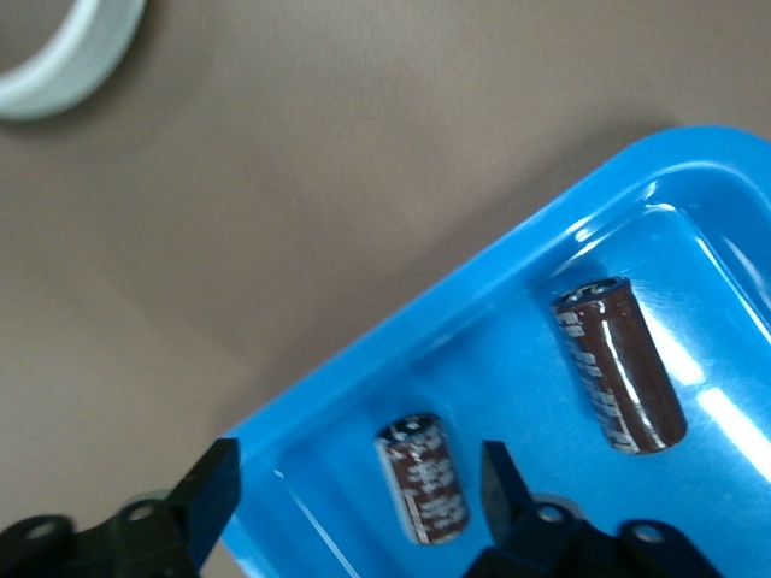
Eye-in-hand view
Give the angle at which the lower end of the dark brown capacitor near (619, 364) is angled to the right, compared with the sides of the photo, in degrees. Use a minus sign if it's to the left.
21
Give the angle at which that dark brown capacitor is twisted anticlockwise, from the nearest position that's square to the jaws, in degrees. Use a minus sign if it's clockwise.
22
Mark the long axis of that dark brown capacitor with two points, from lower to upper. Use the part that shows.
(653, 452) and (587, 284)
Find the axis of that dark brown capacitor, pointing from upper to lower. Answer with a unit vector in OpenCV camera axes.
x=0.40, y=0.92, z=0.06
